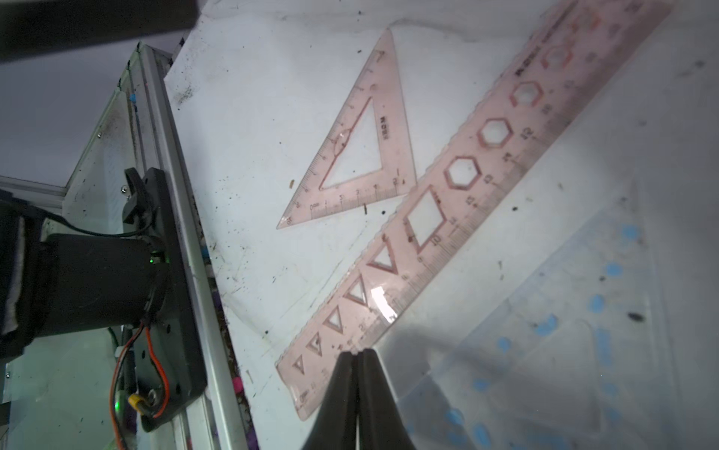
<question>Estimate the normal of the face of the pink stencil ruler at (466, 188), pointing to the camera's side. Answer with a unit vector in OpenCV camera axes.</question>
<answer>(-0.48, -0.14, -0.86)</answer>
